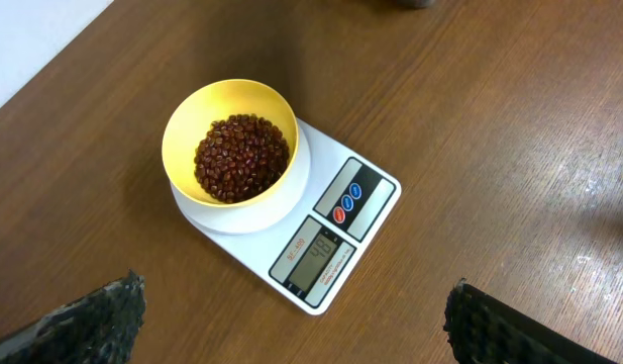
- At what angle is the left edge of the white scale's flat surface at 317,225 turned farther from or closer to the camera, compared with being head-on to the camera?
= 3° closer.
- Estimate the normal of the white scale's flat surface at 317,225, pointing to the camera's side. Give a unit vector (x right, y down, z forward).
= (0.03, -0.27, -0.96)
